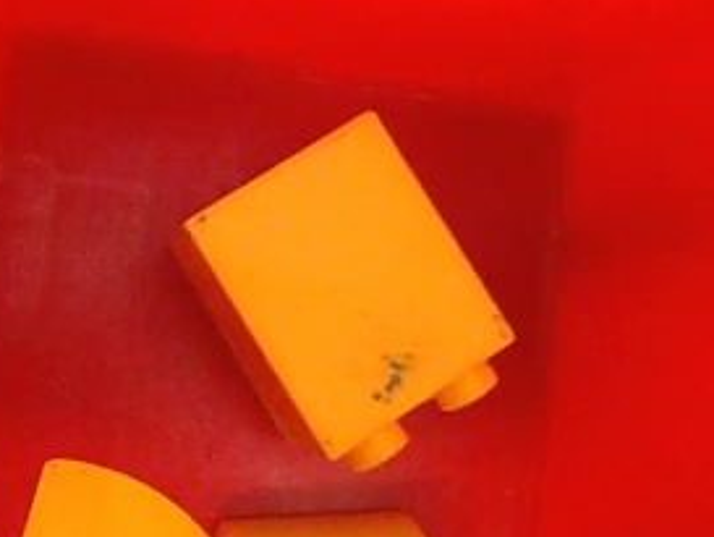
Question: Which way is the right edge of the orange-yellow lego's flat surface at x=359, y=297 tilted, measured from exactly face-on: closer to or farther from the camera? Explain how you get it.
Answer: Normal (right, down, forward): (0.23, -0.08, -0.97)
Result: Farther from the camera.

